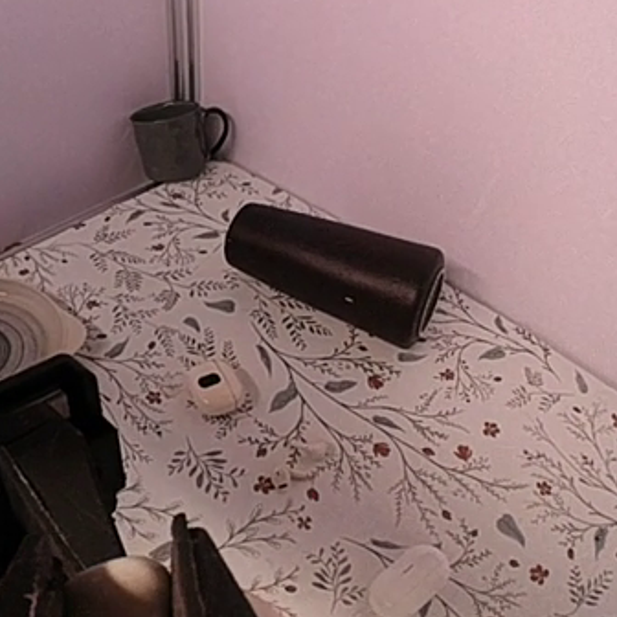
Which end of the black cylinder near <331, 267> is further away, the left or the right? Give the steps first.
Ends: right <434, 305>; left <229, 229>
Axis, left to right (right, down, forward): x=0.86, y=0.35, z=-0.38
Result: the left end
